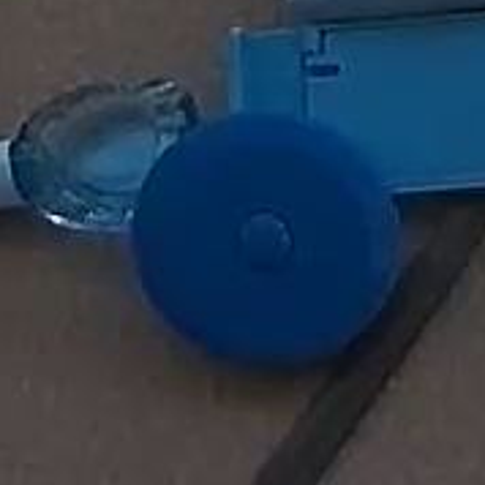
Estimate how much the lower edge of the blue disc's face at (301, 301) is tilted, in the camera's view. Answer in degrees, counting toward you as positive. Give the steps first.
Normal (right, down, forward): (-0.05, -0.04, -1.00)
Result: 0

